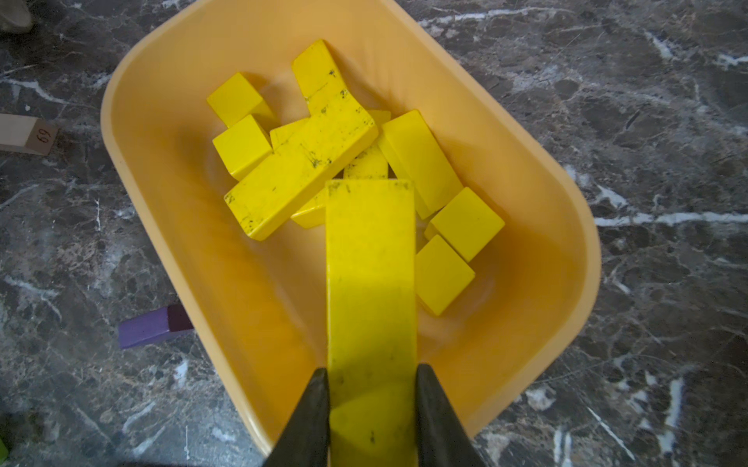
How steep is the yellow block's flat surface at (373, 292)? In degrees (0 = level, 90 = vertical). 16°.
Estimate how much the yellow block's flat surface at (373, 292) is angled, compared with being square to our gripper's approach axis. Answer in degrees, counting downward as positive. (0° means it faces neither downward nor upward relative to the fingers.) -26
